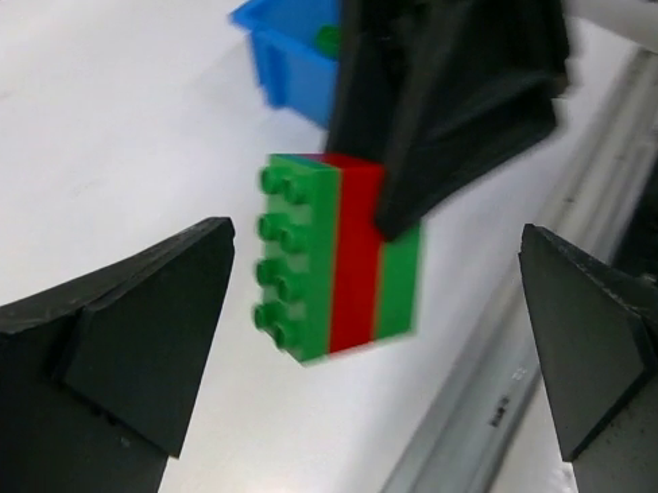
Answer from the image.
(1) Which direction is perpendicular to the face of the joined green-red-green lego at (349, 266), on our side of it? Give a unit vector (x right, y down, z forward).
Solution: [0.51, 0.25, -0.82]
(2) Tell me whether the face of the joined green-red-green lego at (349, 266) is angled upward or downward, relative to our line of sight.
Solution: down
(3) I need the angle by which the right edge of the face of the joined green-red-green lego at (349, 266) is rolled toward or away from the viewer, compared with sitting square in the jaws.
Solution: 38° away
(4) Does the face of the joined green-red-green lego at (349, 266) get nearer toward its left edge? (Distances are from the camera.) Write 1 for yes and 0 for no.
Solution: 1
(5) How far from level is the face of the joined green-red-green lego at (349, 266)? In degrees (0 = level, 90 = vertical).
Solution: 53°
